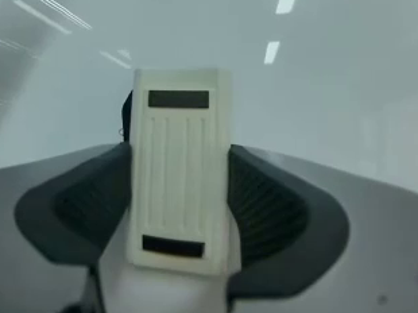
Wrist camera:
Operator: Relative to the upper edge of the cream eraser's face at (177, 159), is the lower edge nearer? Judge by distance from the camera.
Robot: no
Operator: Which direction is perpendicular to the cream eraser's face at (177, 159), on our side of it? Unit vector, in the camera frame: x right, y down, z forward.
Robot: (-0.01, 0.22, -0.98)
